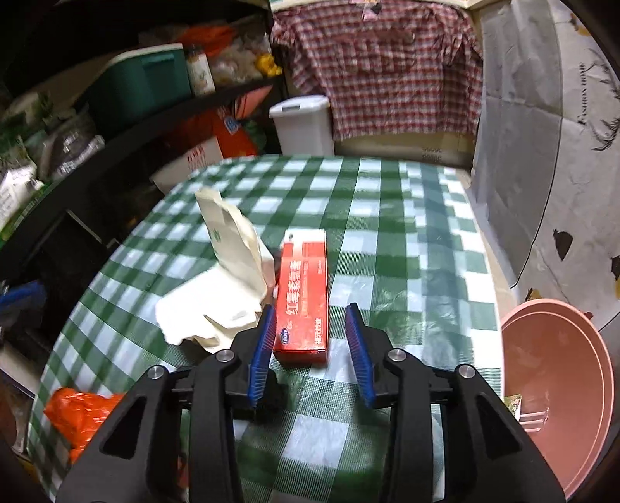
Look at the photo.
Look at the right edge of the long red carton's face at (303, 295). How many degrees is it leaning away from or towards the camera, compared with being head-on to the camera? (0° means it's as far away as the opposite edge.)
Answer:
towards by 5°
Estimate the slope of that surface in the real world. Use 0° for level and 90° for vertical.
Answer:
6°
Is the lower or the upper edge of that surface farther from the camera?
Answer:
upper
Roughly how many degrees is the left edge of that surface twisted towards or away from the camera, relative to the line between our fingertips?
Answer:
away by 4°
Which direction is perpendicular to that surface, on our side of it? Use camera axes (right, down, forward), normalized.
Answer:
[-0.06, -0.68, -0.73]
